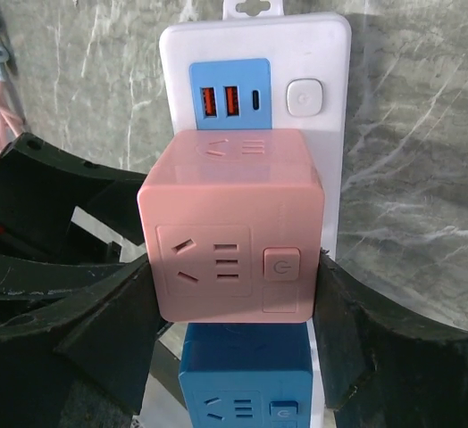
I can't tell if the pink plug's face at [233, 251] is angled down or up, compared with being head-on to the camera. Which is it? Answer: down
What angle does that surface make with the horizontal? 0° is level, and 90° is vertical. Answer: 40 deg
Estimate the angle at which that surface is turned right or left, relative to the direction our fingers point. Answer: 1 deg left
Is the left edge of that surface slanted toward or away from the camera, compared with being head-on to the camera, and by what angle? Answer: 4 deg away from the camera
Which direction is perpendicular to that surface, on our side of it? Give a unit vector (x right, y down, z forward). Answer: [-0.06, 0.48, -0.87]
